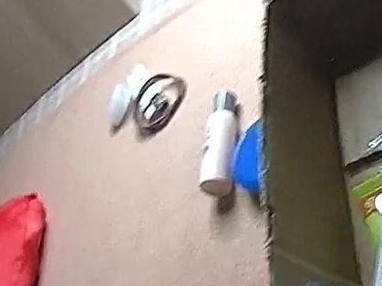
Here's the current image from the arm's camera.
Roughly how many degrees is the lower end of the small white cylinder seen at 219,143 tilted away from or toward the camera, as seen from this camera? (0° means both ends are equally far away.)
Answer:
38 deg toward
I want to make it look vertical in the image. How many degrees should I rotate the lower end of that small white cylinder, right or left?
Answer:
Turn it 8 deg right
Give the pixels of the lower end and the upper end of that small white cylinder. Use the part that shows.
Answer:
213,196 and 227,90
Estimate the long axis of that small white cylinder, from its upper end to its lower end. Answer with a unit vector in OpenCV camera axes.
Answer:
(-0.14, 0.79, -0.60)
